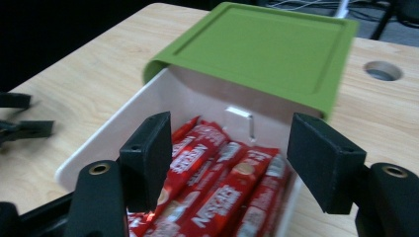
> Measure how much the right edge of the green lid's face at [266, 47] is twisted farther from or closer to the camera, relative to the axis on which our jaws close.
closer to the camera by 6 degrees
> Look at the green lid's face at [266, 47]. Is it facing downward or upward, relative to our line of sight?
upward
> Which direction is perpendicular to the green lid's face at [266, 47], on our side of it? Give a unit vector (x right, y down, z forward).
x=-0.09, y=-0.65, z=-0.75
